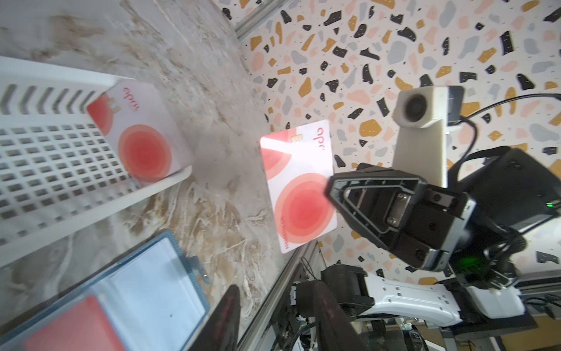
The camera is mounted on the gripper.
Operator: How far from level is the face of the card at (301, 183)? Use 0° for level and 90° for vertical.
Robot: 53°.
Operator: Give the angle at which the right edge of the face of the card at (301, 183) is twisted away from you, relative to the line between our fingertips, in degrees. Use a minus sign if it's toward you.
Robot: 23
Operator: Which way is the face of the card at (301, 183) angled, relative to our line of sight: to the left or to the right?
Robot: Right.
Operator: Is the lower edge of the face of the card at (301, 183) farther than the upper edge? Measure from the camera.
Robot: Yes.
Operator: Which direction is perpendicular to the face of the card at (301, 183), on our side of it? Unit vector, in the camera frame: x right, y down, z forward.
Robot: x=0.42, y=0.17, z=-0.89
